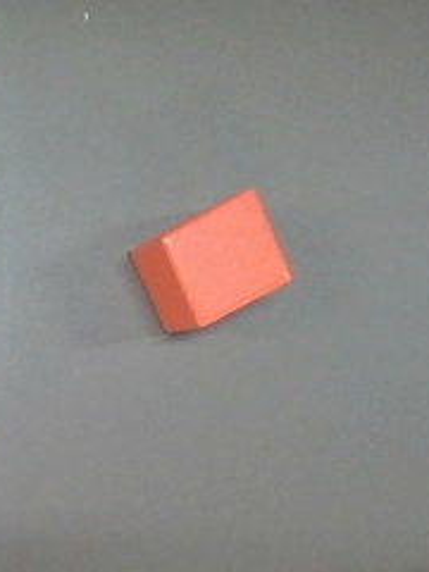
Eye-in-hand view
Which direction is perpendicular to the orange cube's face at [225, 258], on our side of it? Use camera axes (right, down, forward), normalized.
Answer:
[0.37, -0.06, -0.93]
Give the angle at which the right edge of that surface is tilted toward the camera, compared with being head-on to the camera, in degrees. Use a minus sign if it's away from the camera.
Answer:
-22
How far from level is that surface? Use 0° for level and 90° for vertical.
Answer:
2°
